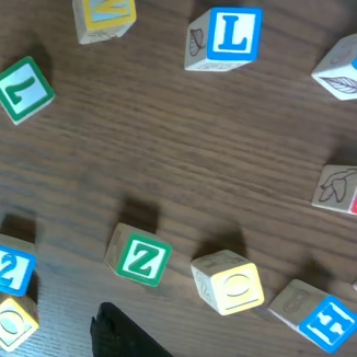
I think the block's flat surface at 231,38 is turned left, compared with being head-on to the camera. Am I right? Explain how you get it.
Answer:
Normal (right, down, forward): (0.39, 0.10, -0.92)
Result: No.
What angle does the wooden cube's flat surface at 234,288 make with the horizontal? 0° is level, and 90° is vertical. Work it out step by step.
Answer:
Normal (right, down, forward): (0.39, 0.10, -0.92)
Up: (0.40, 0.09, -0.91)
Result: 1 degree.
